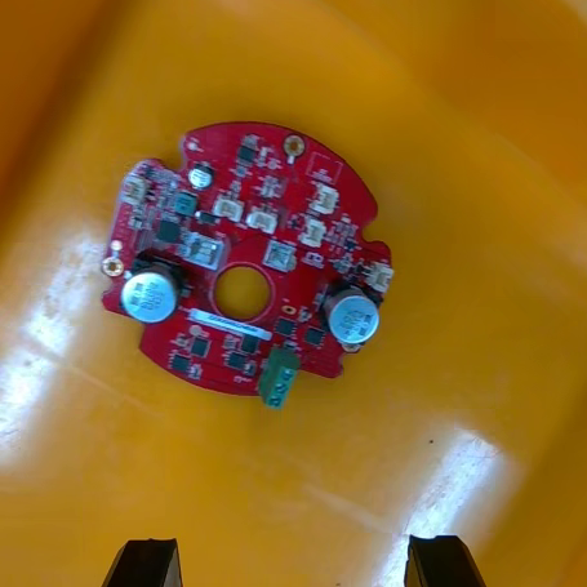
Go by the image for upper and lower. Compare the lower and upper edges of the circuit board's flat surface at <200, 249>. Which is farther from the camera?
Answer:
the lower edge
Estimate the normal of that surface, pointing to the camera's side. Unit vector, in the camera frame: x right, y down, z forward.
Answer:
x=0.09, y=0.27, z=-0.96
